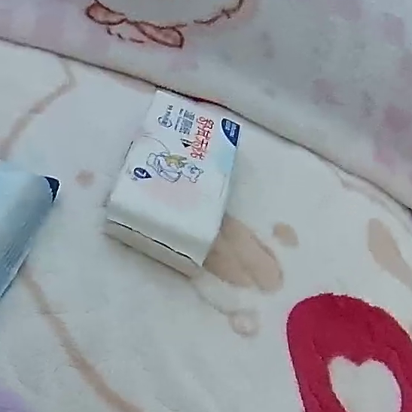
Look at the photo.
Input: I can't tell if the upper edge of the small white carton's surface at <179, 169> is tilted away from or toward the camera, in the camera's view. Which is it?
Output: away from the camera
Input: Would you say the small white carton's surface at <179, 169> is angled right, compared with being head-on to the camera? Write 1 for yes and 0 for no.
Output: 1
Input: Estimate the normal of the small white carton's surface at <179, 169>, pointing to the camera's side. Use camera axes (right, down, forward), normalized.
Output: [0.27, -0.67, -0.70]
